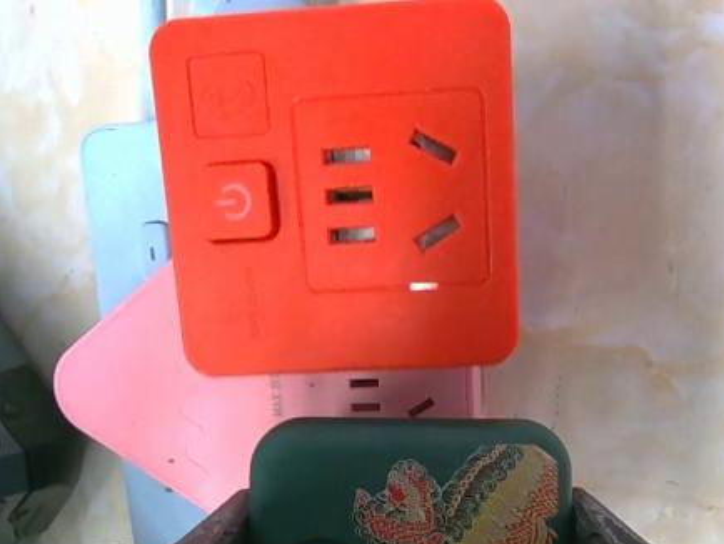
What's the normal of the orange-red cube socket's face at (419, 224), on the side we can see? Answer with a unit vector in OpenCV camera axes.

(-0.16, -0.03, -0.99)

